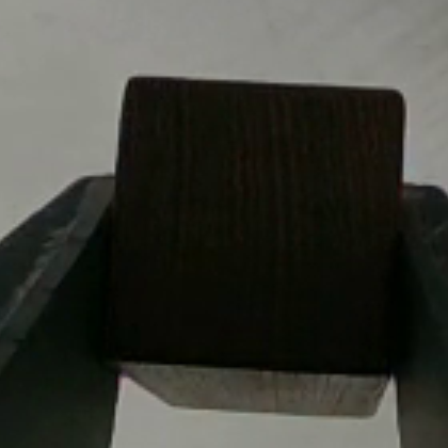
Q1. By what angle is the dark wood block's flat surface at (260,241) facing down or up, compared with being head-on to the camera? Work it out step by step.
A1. Normal (right, down, forward): (-0.10, 0.00, -1.00)
Result: down by 1 degree

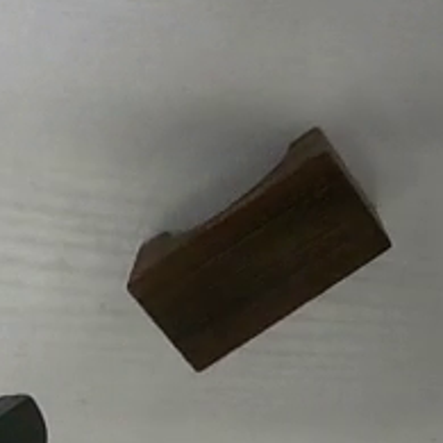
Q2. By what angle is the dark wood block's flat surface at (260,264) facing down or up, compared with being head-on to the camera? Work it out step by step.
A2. Normal (right, down, forward): (-0.04, 0.28, -0.96)
Result: down by 19 degrees

